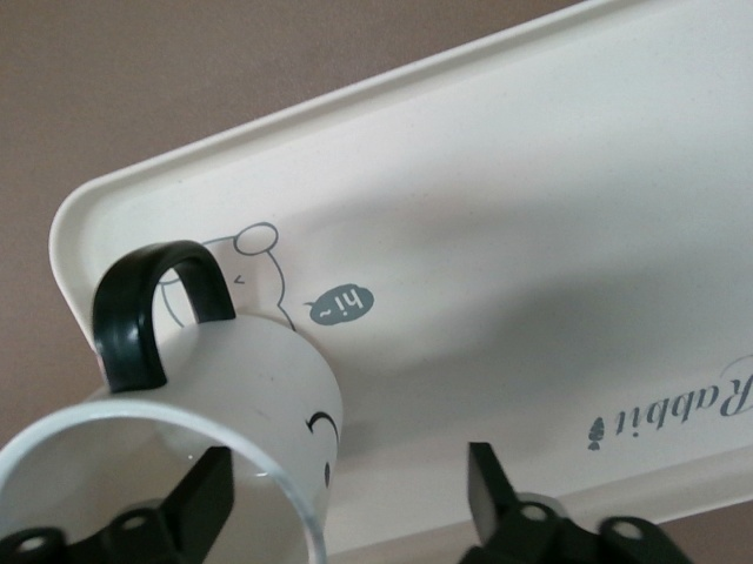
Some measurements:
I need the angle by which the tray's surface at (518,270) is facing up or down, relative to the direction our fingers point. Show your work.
Normal (right, down, forward): [-0.03, 0.25, -0.97]
Fingers: [0.01, -0.08, 1.00]
Result: 10° down
